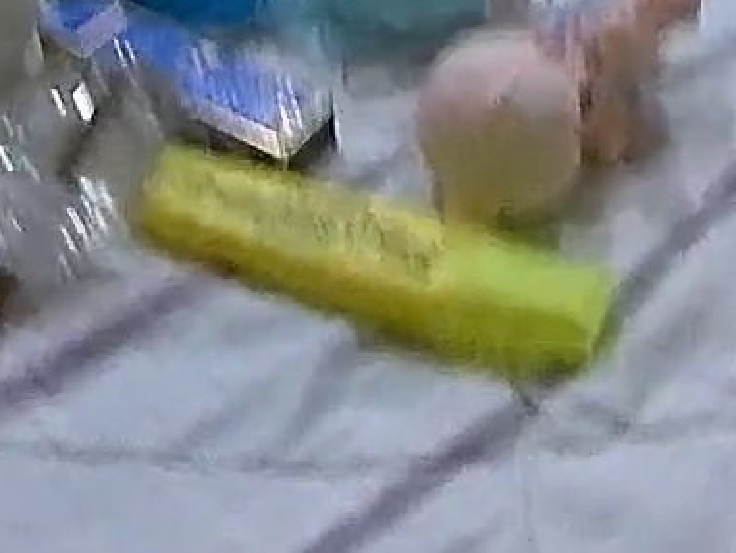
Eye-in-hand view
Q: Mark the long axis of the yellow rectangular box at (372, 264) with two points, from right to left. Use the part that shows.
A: (602, 338) and (148, 176)
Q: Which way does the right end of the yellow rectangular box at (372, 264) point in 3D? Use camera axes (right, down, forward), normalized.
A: x=0.88, y=0.34, z=-0.32
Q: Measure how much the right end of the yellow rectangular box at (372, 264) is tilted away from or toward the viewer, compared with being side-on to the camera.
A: 20 degrees toward.
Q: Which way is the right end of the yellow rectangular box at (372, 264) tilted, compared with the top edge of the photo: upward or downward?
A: Down.
